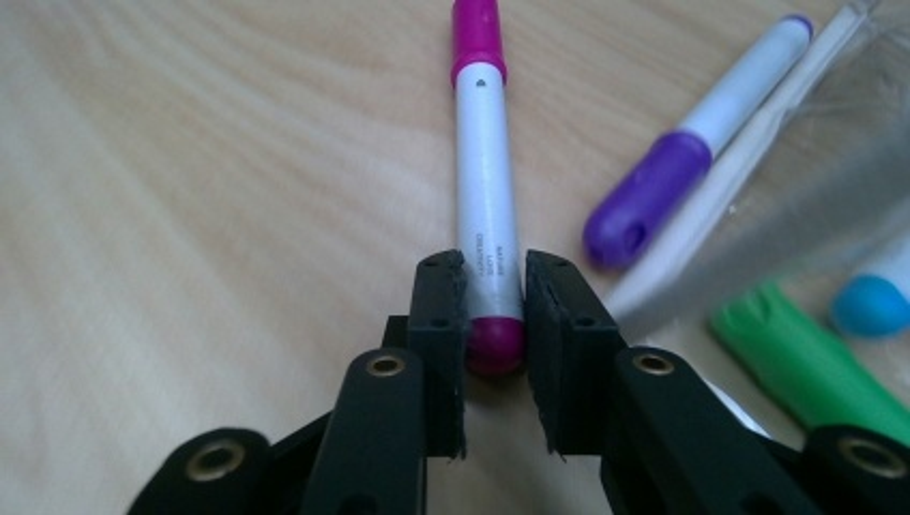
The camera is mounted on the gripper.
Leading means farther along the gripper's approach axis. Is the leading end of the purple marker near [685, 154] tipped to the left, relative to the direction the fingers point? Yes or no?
No.

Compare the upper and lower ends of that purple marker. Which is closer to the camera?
Lower.

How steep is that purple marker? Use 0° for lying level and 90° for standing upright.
0°.

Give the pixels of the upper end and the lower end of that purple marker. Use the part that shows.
[808, 19] and [590, 259]

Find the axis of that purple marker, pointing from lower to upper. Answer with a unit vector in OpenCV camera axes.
x=0.68, y=-0.61, z=0.40

